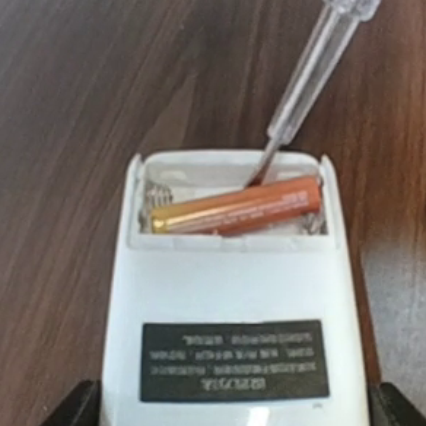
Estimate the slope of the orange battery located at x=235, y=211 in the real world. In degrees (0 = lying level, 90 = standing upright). 28°
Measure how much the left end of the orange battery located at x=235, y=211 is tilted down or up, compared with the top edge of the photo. 10° down
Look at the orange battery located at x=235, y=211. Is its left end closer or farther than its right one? closer
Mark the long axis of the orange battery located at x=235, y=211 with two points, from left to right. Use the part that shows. x=150, y=225 and x=321, y=196
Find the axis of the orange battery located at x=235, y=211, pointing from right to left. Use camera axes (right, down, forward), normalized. x=-0.98, y=0.16, z=-0.09
